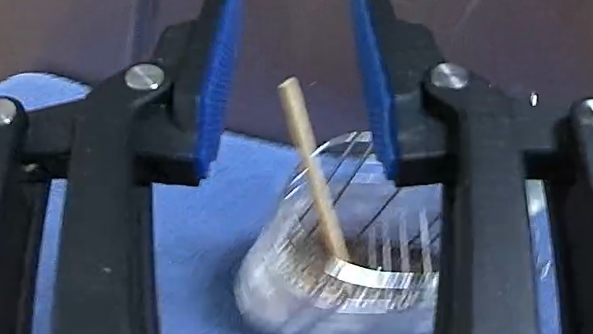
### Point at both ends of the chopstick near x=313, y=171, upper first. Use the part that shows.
x=286, y=78 and x=341, y=263

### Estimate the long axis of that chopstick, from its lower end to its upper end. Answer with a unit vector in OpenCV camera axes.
[-0.23, -0.82, -0.52]

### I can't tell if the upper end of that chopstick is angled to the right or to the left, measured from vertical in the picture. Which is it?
left

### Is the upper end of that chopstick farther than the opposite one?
no

